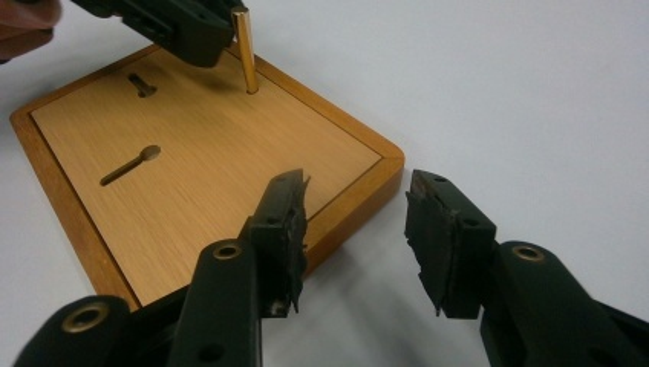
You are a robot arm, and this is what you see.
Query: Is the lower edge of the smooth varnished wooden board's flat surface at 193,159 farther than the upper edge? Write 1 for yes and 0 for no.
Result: 0
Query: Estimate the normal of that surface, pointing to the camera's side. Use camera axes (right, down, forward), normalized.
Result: [-0.07, -0.59, -0.81]
